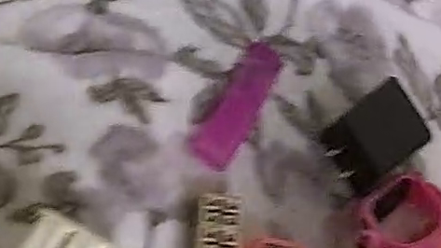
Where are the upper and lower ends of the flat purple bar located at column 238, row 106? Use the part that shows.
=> column 272, row 46 and column 202, row 164
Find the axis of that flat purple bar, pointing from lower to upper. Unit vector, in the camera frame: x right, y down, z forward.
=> [0.45, -0.69, 0.57]
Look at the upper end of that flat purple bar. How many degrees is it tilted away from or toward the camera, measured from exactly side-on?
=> 38° away from the camera
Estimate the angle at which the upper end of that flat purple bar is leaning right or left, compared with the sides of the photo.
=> 31° right
